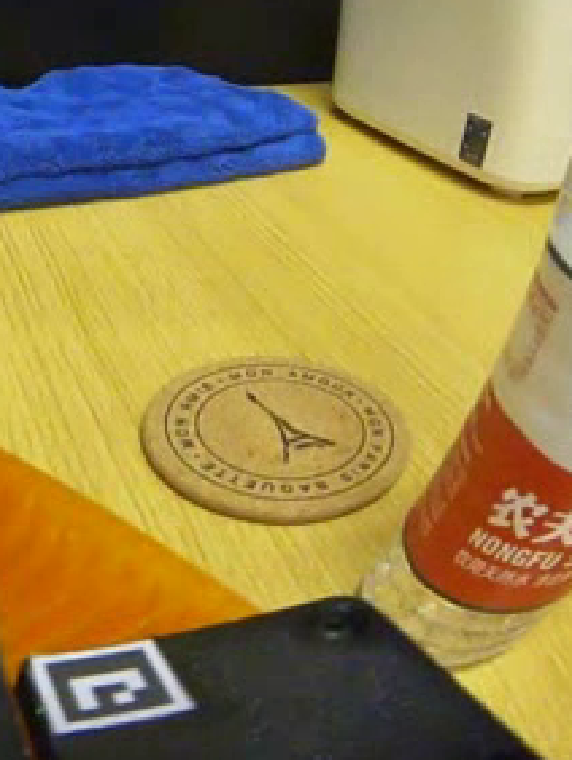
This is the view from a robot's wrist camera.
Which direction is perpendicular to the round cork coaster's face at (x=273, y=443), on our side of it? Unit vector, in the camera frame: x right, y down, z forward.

x=0.19, y=-0.79, z=-0.58

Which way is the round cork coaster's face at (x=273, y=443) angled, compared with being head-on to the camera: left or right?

right

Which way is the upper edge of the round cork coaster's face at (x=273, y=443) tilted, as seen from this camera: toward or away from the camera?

away from the camera

